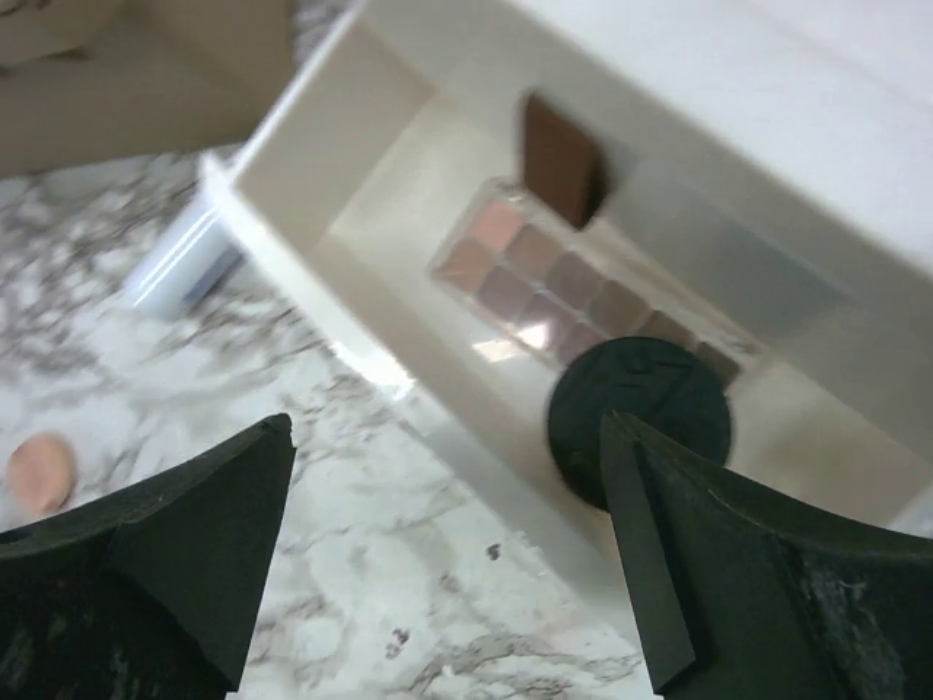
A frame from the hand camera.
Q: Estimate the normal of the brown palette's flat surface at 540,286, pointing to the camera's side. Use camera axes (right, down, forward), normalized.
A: (-0.34, -0.05, -0.94)
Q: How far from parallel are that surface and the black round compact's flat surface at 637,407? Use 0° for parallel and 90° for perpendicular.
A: 1°
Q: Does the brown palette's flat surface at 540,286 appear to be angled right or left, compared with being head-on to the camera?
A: left
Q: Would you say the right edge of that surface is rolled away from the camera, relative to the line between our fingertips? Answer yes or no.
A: no
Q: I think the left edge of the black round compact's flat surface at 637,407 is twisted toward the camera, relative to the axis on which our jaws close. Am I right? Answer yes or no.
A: no
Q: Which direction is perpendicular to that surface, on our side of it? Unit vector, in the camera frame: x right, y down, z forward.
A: (-0.35, -0.04, -0.94)
